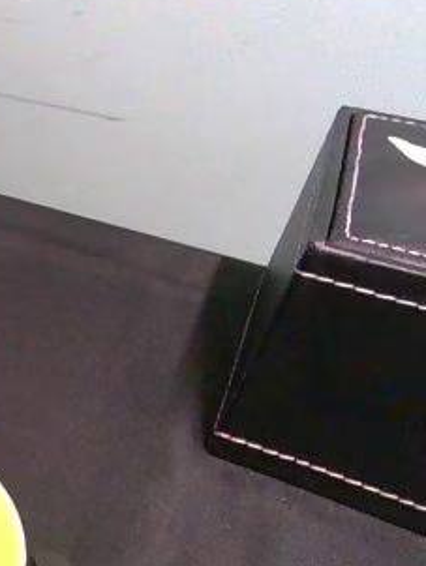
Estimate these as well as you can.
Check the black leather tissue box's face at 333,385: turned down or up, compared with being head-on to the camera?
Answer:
Down
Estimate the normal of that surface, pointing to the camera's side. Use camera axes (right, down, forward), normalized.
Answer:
[-0.17, 0.51, -0.85]
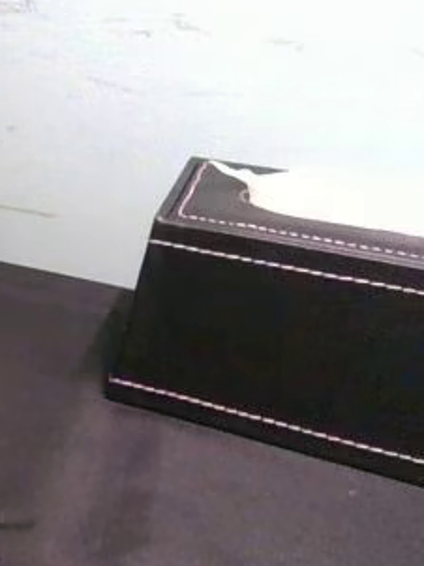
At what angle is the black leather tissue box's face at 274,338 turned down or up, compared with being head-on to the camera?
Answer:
Down by 24 degrees
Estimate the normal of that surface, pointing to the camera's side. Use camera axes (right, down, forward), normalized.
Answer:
[-0.09, 0.35, -0.93]
